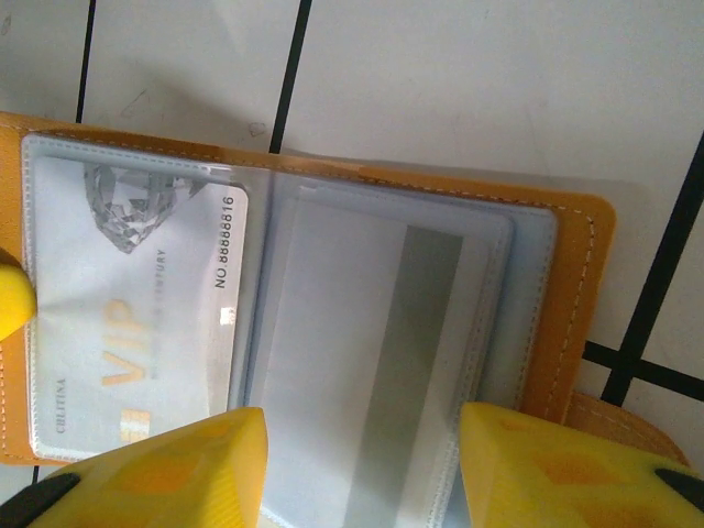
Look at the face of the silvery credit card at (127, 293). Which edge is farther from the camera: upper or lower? the lower edge
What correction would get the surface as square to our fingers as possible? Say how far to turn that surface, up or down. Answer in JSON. {"turn": "down", "degrees": 13}
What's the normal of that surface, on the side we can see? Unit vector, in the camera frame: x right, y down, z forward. x=-0.04, y=0.22, z=-0.97
